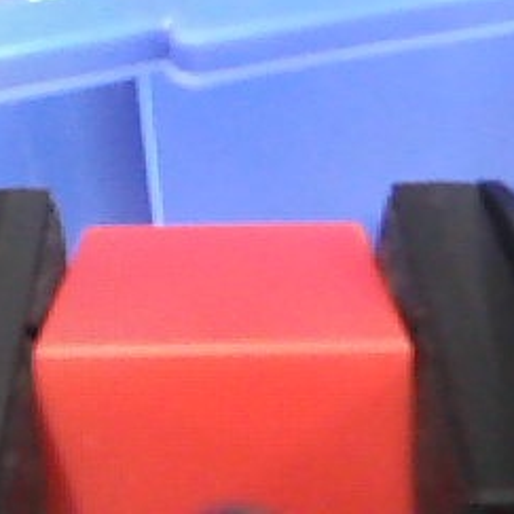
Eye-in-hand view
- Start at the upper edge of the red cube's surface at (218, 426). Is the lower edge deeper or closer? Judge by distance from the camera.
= deeper
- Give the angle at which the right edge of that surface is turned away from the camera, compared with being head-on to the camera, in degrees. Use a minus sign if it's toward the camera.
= 0
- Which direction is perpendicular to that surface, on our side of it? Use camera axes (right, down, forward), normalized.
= [0.03, 0.53, -0.85]
